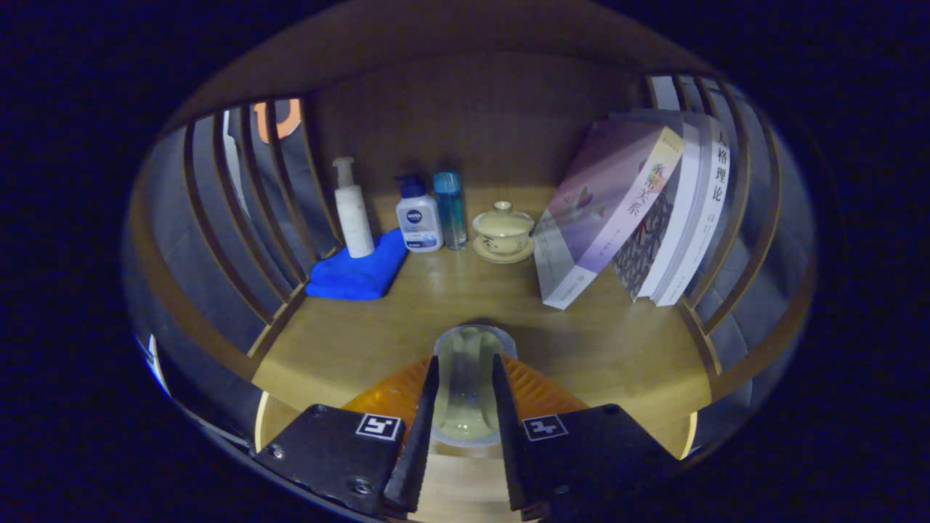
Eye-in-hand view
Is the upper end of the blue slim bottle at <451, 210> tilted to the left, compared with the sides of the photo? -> yes
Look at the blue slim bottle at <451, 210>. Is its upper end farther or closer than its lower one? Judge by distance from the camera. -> closer
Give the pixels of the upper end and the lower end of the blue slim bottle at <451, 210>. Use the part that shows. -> <445, 170> and <457, 249>
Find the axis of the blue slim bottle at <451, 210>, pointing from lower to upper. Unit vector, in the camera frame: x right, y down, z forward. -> x=-0.09, y=-0.75, z=-0.65
